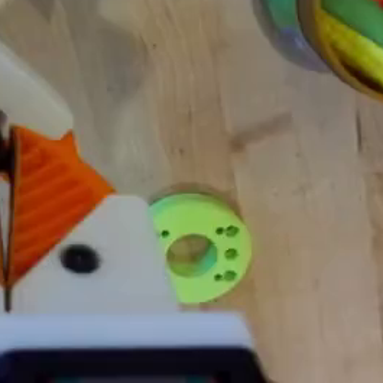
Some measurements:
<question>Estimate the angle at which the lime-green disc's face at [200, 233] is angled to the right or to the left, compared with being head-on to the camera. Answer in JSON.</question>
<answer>{"direction": "right", "degrees": 18}</answer>
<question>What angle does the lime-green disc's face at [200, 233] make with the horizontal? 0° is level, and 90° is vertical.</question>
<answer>0°</answer>
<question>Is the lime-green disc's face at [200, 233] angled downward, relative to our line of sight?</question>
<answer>Yes</answer>
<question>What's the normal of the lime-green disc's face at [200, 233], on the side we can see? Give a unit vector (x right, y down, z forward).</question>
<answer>[0.26, 0.43, -0.86]</answer>
